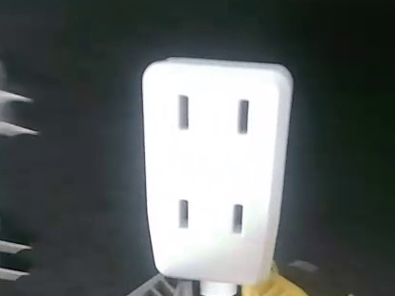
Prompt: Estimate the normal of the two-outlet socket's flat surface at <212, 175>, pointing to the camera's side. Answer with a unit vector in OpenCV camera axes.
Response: [-0.19, 0.21, -0.96]

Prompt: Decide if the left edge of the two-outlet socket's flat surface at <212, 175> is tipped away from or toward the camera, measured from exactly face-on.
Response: away

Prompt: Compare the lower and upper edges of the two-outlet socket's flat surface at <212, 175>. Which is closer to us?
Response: upper

